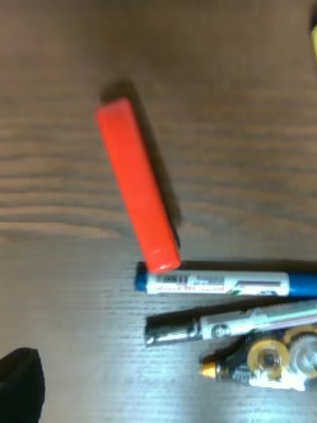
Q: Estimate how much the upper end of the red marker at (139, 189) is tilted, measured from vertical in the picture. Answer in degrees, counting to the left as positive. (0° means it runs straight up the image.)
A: 18
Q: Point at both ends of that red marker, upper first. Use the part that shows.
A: (111, 102) and (166, 271)
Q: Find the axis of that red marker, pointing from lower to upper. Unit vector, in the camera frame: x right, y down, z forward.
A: [-0.31, -0.95, 0.04]
